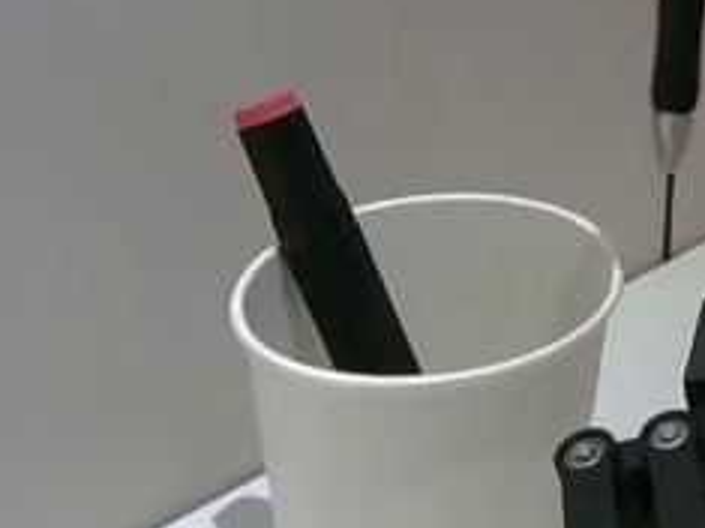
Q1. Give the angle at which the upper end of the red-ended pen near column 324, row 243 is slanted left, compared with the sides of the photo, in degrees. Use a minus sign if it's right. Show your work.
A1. Ends: upper column 261, row 100; lower column 387, row 388
Result: 24

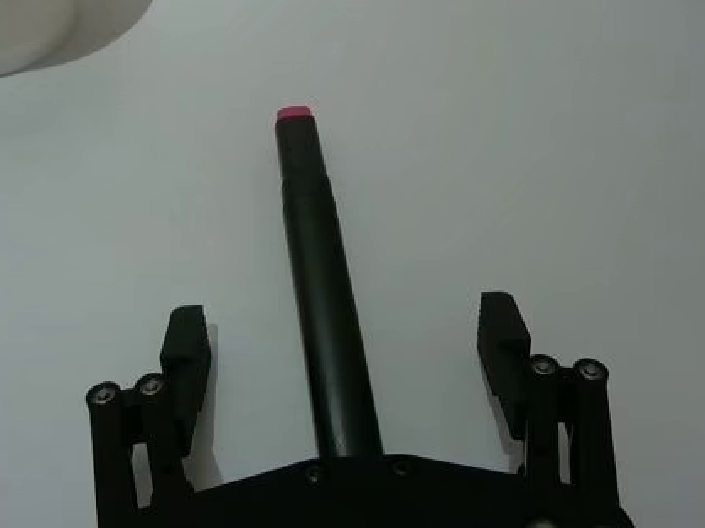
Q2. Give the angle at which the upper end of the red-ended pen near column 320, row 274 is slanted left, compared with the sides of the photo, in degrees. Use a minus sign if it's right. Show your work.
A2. Ends: upper column 290, row 106; lower column 354, row 459
Result: 10

